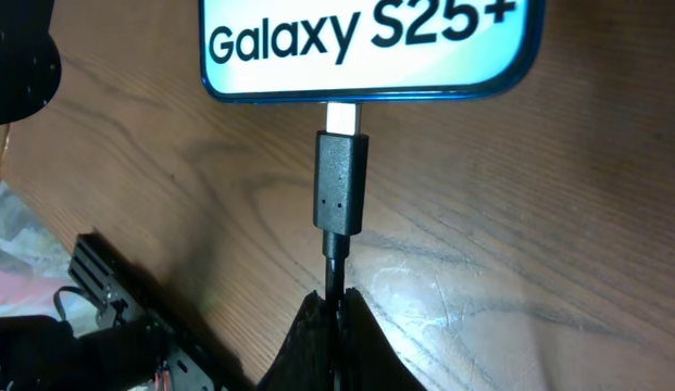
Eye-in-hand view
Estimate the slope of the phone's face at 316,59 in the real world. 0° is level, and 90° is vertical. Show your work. Normal (right, down, forward): [-0.40, 0.18, -0.90]
Up: [-0.48, -0.04, -0.88]
Result: 13 degrees.
